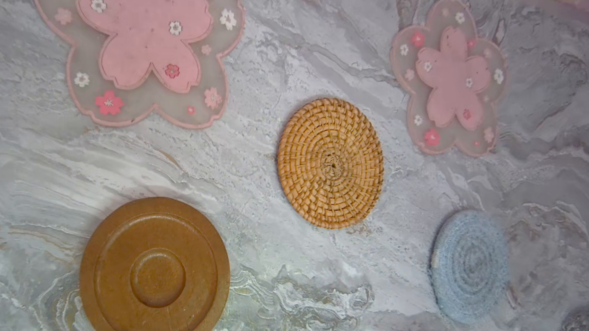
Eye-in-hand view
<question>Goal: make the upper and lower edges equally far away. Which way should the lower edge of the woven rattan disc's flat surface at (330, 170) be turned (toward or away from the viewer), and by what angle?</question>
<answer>turn it away from the viewer by 15 degrees</answer>
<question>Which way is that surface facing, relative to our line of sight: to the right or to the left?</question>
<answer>right</answer>
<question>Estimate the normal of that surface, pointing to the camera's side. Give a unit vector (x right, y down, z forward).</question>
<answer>(0.54, -0.22, -0.81)</answer>
